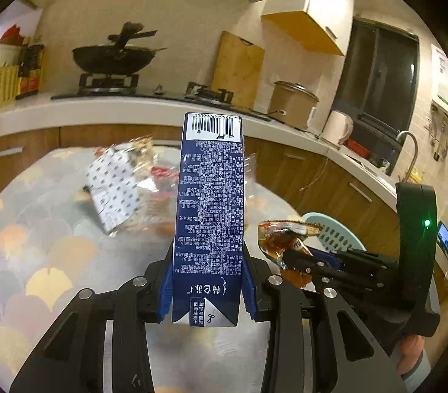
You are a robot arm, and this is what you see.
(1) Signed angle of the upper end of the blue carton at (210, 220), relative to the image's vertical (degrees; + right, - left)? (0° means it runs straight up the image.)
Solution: 2
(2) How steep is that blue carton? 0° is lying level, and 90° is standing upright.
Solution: 42 degrees
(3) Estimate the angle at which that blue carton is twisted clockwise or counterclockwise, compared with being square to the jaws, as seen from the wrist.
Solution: clockwise by 2 degrees
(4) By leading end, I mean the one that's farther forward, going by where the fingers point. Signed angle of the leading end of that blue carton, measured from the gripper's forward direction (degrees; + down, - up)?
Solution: -65
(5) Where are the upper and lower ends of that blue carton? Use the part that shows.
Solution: (214, 113) and (205, 326)
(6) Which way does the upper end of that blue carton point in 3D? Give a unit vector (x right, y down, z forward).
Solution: (0.03, -0.98, 0.19)
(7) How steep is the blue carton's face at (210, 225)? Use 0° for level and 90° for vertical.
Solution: 45 degrees
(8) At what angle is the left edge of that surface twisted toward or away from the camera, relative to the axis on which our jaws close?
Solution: toward the camera by 1 degree
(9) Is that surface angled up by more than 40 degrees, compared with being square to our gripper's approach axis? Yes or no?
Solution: no
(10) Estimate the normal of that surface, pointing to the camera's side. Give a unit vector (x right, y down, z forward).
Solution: (0.11, -0.19, -0.98)
